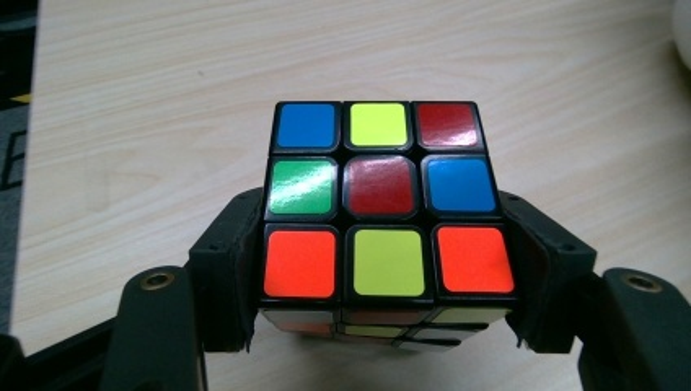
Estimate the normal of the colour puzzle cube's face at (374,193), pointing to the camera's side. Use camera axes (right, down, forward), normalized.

[-0.10, -0.49, -0.86]

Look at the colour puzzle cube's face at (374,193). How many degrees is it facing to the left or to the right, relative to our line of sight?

left by 2°

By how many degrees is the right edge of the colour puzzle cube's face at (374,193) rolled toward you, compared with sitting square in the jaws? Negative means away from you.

6

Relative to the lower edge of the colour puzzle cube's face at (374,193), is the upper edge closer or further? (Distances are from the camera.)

further

